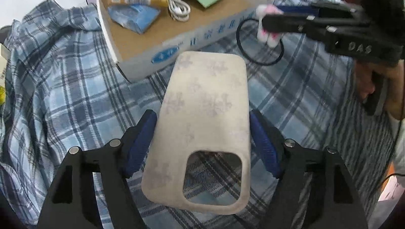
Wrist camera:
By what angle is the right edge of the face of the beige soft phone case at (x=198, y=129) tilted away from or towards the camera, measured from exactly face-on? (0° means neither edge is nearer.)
towards by 1°
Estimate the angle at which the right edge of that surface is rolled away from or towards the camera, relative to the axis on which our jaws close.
towards by 1°
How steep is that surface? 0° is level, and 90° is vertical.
9°
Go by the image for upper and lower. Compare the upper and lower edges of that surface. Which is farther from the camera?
upper
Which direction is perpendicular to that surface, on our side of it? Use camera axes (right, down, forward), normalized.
[0.00, -0.47, -0.88]
